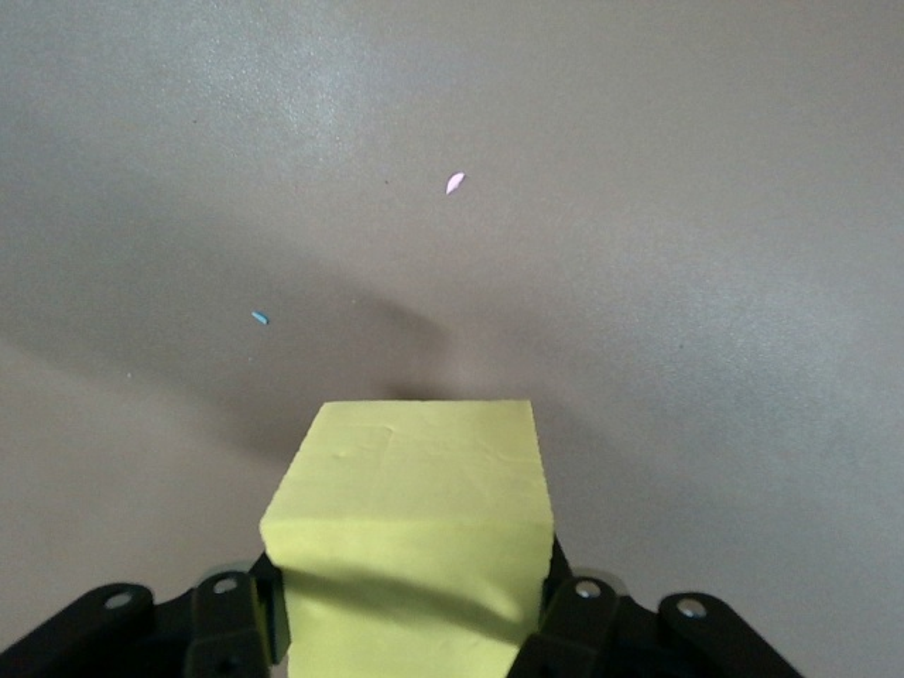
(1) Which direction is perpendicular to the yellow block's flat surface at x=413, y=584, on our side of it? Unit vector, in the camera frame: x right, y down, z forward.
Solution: (-0.06, 0.29, -0.96)
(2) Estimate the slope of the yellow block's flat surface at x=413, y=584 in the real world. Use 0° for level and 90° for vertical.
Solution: 4°
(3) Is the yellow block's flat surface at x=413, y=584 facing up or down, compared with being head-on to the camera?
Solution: down
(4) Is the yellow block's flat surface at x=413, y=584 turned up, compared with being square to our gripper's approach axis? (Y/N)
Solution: N
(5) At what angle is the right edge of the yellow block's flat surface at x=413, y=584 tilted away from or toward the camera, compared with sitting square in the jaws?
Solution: 3° toward
